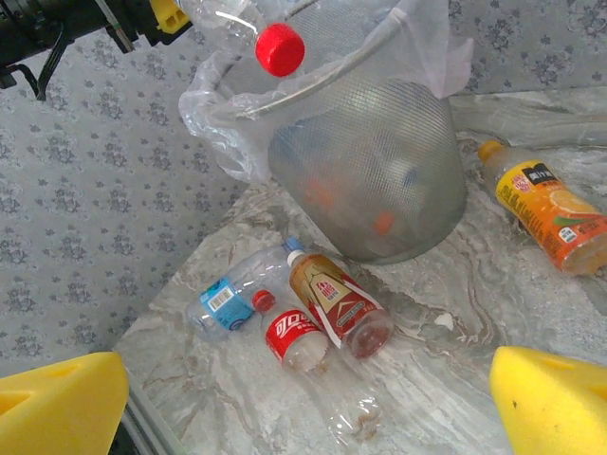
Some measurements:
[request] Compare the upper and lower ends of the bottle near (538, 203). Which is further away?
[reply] upper
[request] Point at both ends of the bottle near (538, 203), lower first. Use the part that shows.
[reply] (600, 269) and (484, 143)
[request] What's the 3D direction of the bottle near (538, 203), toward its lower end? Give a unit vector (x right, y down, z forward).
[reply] x=0.10, y=0.67, z=-0.74
